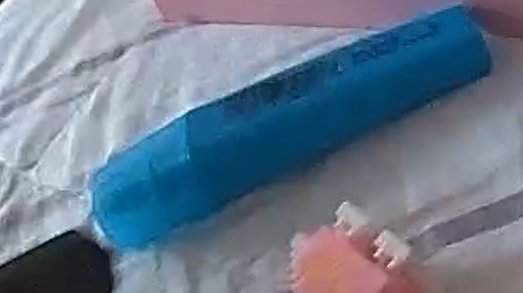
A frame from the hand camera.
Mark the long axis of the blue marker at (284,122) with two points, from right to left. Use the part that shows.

(482,33) and (95,222)

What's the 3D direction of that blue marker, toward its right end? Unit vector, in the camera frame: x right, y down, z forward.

x=0.90, y=-0.41, z=-0.12

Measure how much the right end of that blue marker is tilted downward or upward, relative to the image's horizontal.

26° upward.

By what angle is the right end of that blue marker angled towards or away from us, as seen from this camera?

5° towards us.

